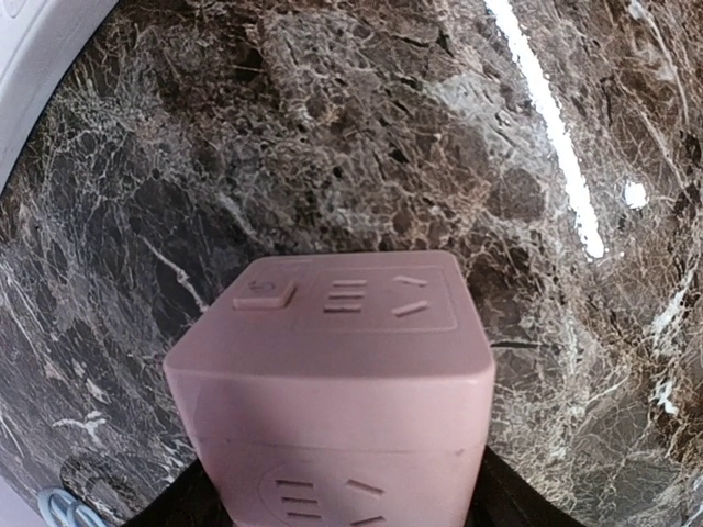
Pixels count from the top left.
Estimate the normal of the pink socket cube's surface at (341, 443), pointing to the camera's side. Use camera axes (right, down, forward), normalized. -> [-0.07, 0.32, -0.94]
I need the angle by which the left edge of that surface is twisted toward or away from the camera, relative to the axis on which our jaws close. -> Away from the camera by 5°
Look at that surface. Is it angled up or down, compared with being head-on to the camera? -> Down
